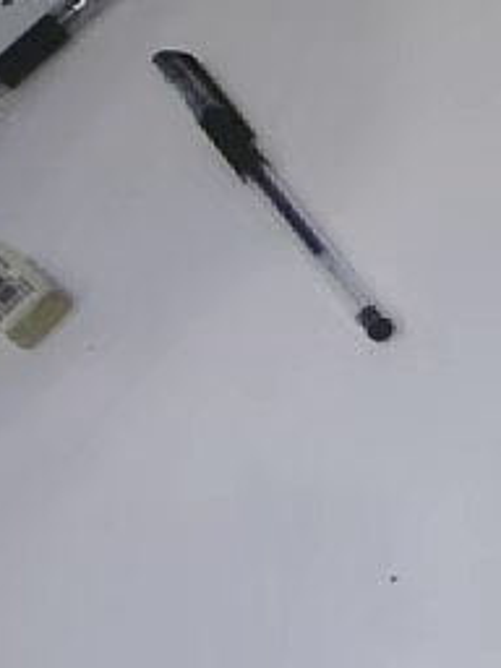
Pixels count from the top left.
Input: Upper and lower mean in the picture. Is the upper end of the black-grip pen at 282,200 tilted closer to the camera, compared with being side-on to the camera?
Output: No
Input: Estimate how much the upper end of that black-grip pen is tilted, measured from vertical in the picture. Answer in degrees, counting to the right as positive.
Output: -38
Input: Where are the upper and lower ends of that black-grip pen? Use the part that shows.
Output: 163,49 and 390,336
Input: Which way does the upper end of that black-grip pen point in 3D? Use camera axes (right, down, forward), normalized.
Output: x=-0.45, y=-0.65, z=0.61
